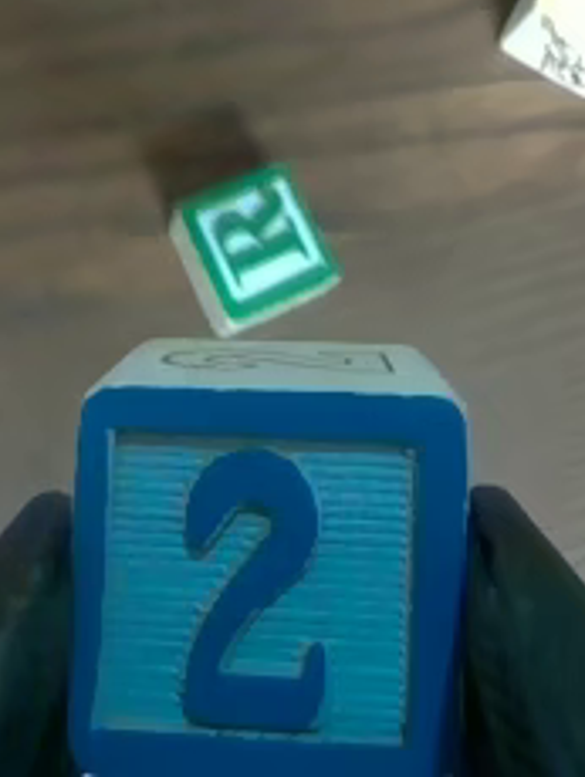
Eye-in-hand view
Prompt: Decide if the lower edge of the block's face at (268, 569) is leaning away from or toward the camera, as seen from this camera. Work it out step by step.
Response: Normal (right, down, forward): (0.00, 0.14, -0.99)
Result: away

